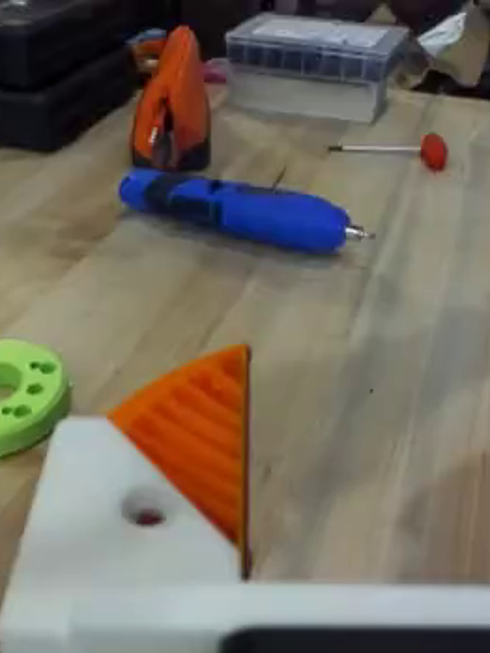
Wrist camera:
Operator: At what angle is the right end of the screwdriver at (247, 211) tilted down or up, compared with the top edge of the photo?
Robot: 12 degrees down
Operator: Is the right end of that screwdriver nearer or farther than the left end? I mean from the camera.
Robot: nearer
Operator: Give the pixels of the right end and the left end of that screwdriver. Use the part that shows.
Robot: (372, 238) and (120, 184)
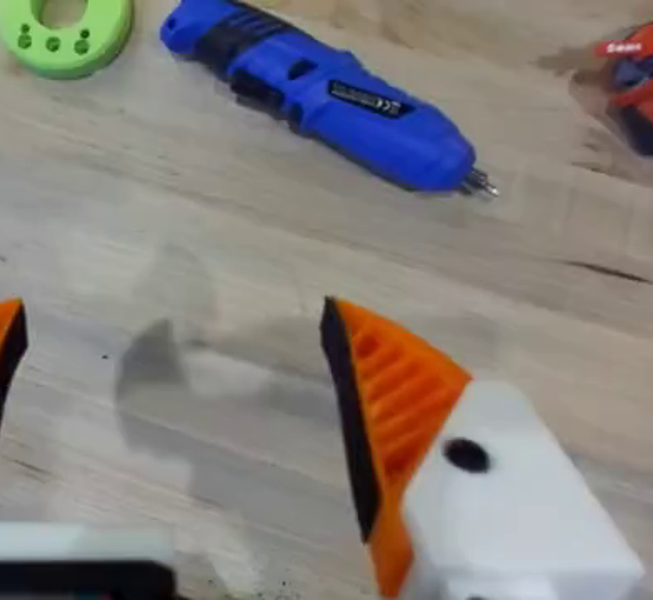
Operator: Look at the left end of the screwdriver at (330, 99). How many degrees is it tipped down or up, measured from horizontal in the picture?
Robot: 30 degrees up
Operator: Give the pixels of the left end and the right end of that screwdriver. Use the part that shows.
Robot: (171, 7) and (495, 196)
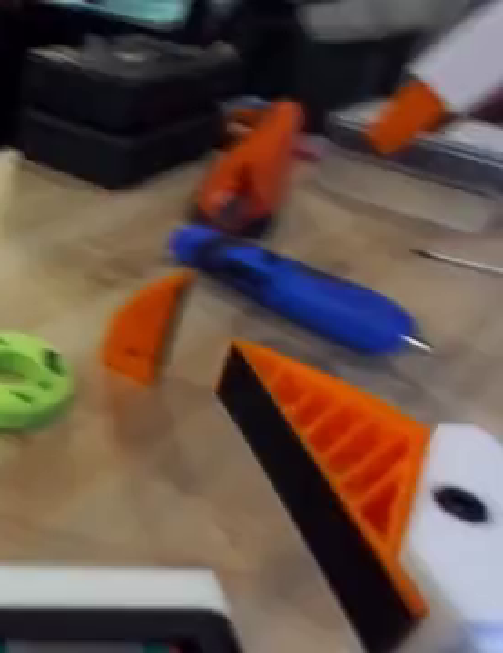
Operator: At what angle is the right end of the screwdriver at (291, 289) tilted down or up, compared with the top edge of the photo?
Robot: 25 degrees down
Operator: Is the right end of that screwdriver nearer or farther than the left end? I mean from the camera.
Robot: nearer
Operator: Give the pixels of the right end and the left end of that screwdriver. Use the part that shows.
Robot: (429, 352) and (172, 235)
